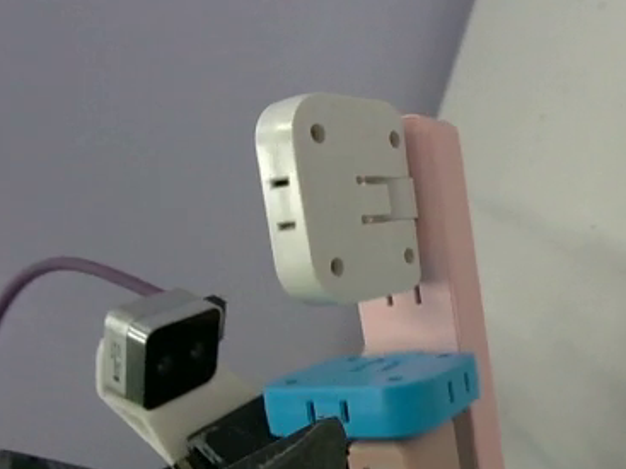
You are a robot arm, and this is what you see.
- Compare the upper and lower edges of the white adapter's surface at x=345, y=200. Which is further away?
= the upper edge
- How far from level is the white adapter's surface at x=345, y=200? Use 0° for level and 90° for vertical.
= 75 deg
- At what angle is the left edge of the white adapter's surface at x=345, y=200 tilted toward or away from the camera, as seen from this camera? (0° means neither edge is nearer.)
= toward the camera by 39 deg
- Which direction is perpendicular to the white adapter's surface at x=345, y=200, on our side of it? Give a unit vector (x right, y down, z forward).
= [0.59, -0.15, -0.79]
